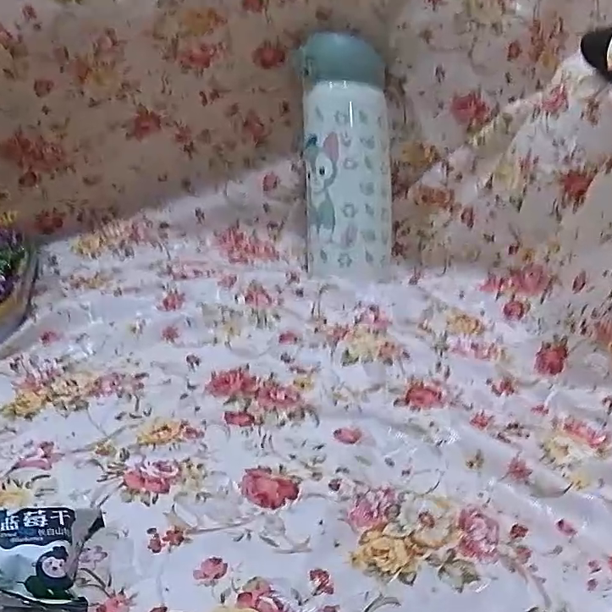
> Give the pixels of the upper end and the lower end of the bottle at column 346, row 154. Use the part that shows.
column 340, row 33 and column 344, row 278
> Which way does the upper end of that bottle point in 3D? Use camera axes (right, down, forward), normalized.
x=0.07, y=-0.99, z=-0.11
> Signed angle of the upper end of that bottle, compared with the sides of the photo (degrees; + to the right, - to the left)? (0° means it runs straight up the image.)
-1
